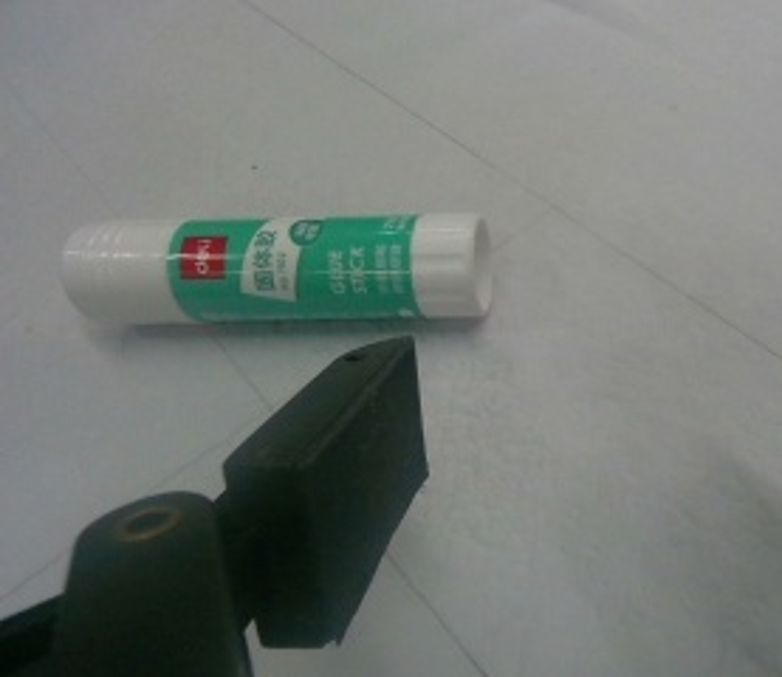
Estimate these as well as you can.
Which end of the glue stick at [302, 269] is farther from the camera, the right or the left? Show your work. Ends: right [488, 263]; left [62, 276]
Axis, left to right (right, down, forward): [0.94, -0.03, -0.33]
Result: left
